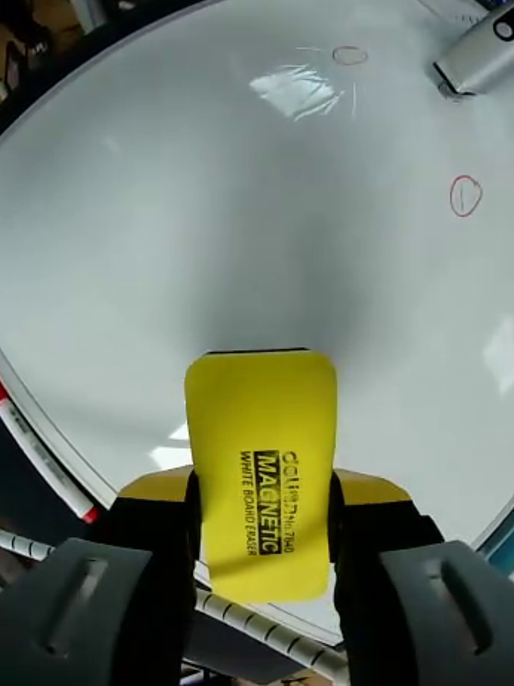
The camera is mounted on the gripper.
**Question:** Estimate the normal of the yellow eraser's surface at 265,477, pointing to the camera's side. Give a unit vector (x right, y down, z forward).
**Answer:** [-0.05, 0.00, -1.00]

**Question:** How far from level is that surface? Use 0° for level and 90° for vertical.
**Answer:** 7 degrees

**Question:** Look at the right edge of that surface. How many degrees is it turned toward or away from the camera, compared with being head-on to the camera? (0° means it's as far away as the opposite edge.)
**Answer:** toward by 1 degree

